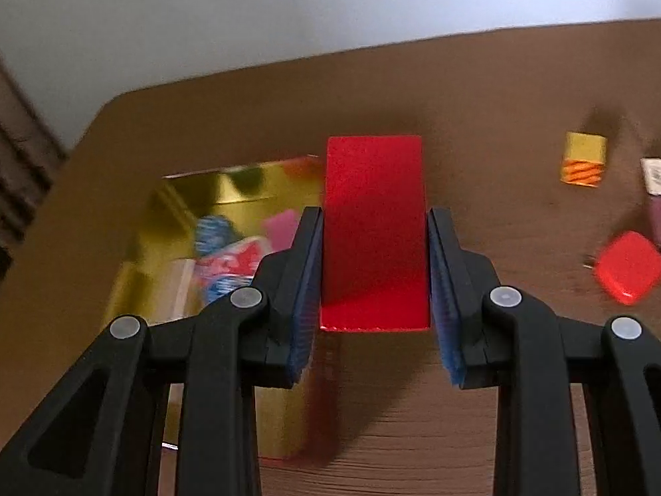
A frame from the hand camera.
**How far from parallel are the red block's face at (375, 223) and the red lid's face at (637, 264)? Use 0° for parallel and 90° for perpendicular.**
33 degrees

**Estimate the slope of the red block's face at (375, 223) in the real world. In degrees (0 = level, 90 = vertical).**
25 degrees

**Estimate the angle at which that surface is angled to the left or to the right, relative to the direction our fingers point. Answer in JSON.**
{"direction": "left", "degrees": 4}

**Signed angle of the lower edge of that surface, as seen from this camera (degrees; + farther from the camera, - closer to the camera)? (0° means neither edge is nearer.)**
-11

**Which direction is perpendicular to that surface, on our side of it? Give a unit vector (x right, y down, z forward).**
[-0.14, -0.14, -0.98]

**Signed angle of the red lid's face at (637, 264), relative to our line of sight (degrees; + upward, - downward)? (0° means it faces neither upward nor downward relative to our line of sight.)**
33

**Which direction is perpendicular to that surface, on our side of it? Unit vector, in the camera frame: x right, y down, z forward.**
[-0.36, -0.59, -0.73]

